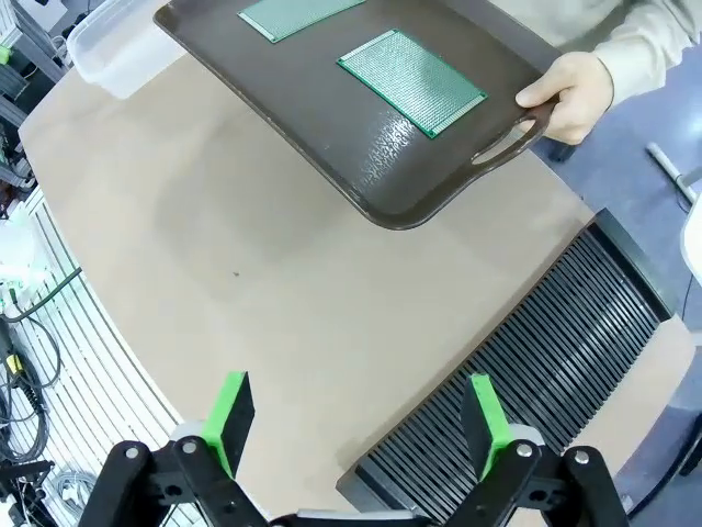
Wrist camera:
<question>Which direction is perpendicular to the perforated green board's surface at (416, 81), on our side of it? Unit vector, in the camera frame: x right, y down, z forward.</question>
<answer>[-0.01, -0.29, -0.96]</answer>
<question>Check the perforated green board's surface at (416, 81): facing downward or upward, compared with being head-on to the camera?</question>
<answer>up</answer>
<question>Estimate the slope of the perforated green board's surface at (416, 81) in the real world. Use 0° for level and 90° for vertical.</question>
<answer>6 degrees</answer>
